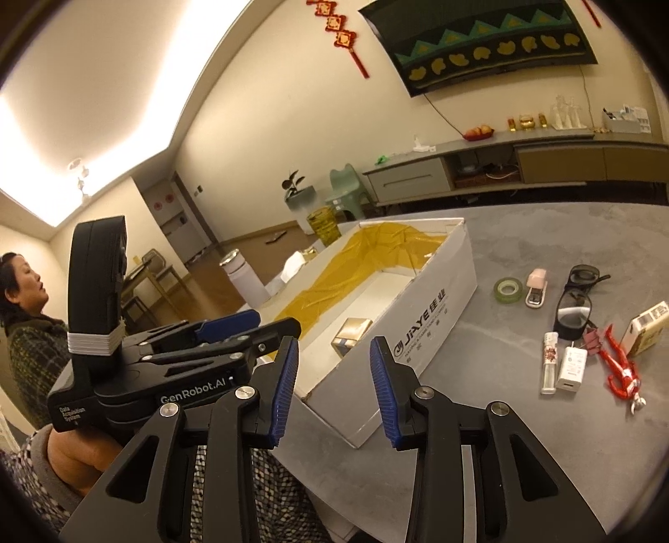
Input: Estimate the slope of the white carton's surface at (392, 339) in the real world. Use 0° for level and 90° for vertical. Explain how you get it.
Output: Normal (right, down, forward): (0.60, 0.08, -0.79)
Up: (-0.43, -0.80, -0.42)
Result: 89°
